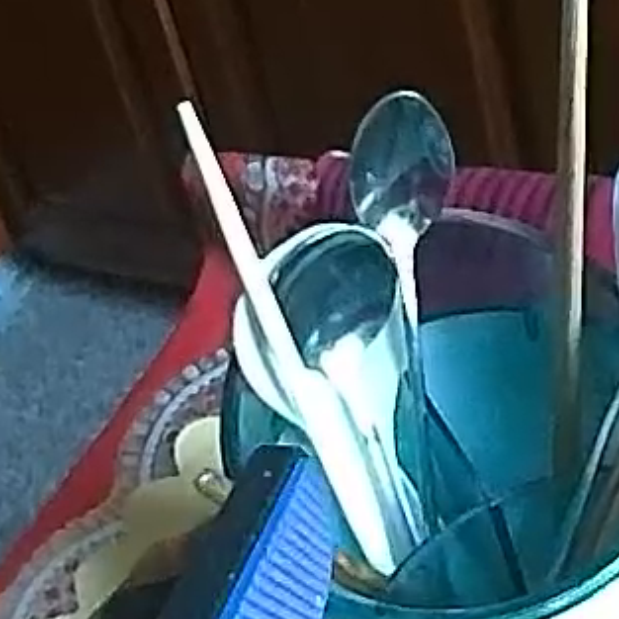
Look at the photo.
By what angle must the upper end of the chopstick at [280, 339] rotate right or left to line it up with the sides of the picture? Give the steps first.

Ends: upper [178, 102]; lower [391, 570]
Result: turn it 24° right

